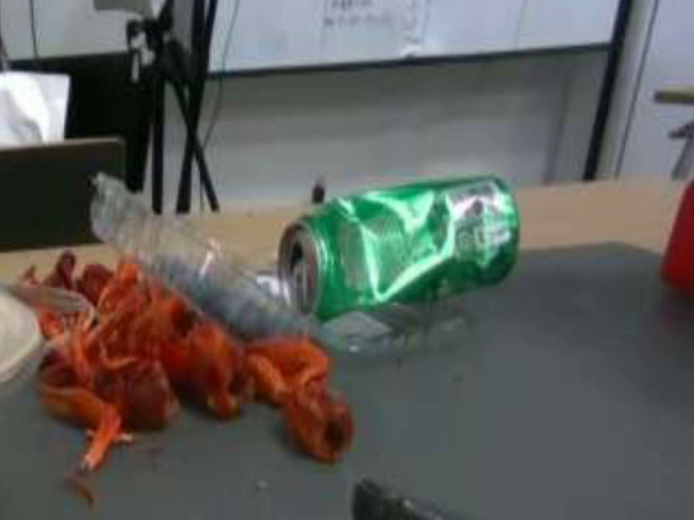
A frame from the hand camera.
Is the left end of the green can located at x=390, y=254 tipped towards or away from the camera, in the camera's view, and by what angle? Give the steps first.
Ends: left x=279, y=277; right x=518, y=228
Axis, right to left (right, down, forward): x=-0.84, y=0.10, z=-0.53
Result: Towards the camera by 35 degrees.
